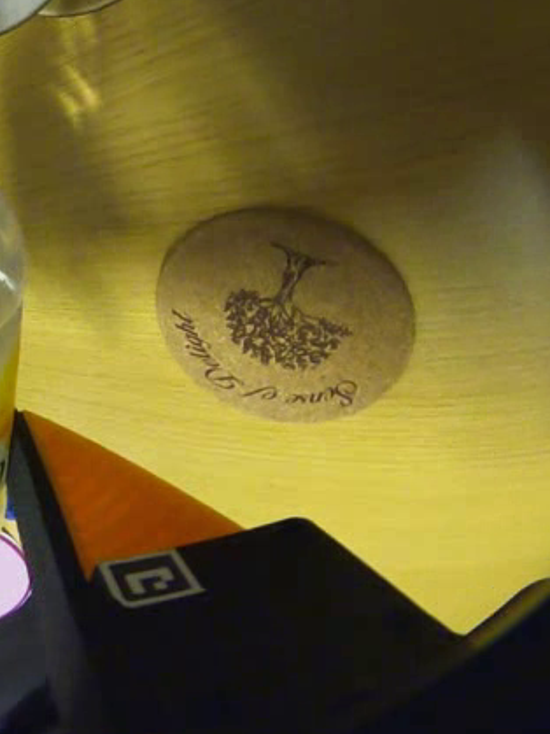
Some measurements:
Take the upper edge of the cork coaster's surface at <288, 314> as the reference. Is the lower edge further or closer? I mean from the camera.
Further
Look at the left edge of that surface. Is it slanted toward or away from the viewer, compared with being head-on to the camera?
Away from the viewer
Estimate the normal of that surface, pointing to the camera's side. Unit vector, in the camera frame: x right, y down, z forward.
(-0.35, 0.63, -0.69)
